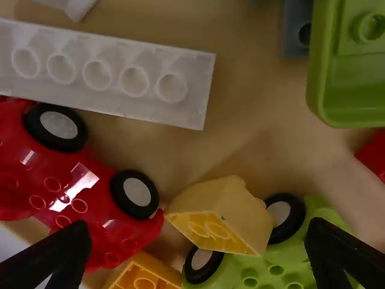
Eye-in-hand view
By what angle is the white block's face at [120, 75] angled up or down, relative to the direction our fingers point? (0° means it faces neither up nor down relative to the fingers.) Up by 8 degrees.
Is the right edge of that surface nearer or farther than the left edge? Nearer.
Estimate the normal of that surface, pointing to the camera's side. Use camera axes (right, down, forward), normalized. x=-0.14, y=0.30, z=-0.94
